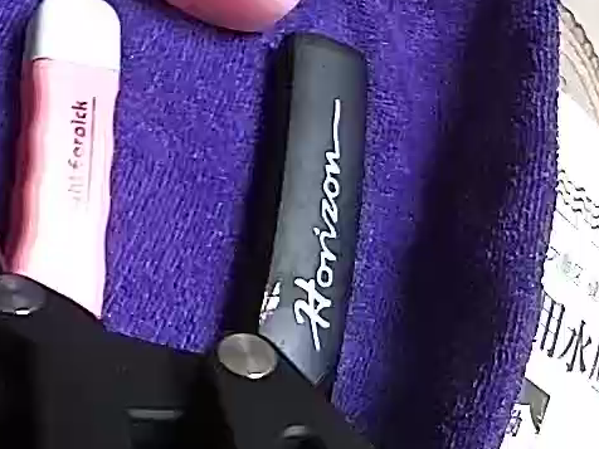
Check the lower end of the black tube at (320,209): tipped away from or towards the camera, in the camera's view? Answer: towards
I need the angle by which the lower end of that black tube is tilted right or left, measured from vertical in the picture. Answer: 5 degrees left
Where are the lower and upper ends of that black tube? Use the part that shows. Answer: (296,385) and (324,32)
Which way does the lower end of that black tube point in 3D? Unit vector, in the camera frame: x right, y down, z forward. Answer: [-0.05, 0.96, -0.28]
